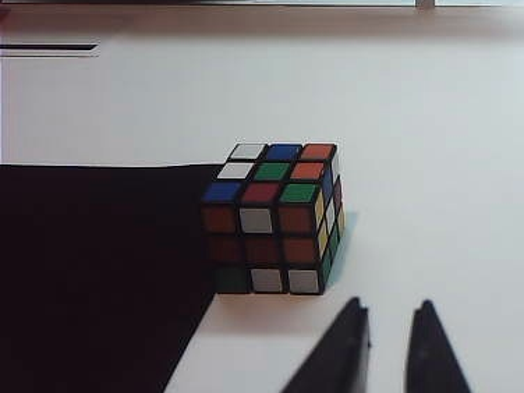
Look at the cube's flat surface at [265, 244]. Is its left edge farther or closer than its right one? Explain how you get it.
Normal (right, down, forward): [-0.27, 0.58, -0.77]
Result: Farther

